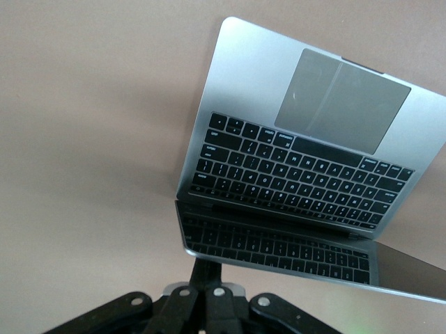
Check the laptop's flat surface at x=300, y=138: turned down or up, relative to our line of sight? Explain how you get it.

Normal (right, down, forward): x=0.09, y=0.44, z=-0.89
Result: Down

